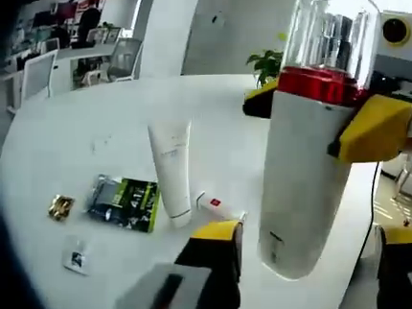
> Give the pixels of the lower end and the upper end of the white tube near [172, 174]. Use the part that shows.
[181, 226] and [169, 120]
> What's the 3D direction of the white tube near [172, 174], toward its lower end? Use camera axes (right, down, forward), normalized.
[-0.03, 0.86, 0.52]
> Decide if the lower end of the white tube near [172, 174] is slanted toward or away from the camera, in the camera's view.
away
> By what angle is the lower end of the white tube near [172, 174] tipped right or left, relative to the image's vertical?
right by 6°
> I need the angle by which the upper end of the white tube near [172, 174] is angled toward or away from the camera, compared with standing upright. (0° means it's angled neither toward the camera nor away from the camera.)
away by 2°
